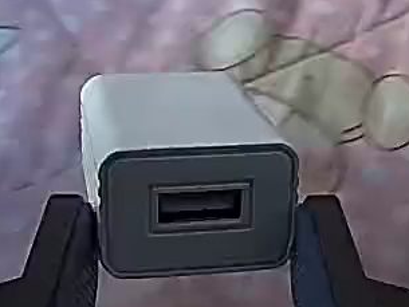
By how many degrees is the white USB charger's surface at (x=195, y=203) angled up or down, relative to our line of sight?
20 deg down
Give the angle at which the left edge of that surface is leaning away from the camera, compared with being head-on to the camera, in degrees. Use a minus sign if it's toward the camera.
-8
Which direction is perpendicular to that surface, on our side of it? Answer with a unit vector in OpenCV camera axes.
x=0.14, y=0.29, z=-0.95
